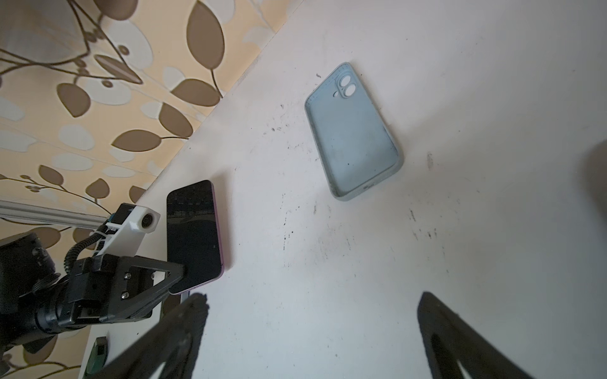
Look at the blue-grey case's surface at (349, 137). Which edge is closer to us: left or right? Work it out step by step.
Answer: Normal (right, down, forward): x=-0.64, y=-0.29, z=-0.71
Result: right
